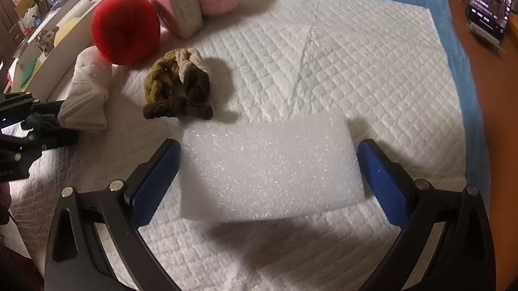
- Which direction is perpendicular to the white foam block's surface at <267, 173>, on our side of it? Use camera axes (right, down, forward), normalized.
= [-0.14, -0.24, -0.96]
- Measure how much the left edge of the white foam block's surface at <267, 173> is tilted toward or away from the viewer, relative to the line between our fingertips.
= Away by 5°.
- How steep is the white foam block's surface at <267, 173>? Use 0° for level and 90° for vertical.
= 5°.
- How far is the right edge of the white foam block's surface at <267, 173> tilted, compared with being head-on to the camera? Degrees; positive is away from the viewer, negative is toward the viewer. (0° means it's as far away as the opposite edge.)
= -6
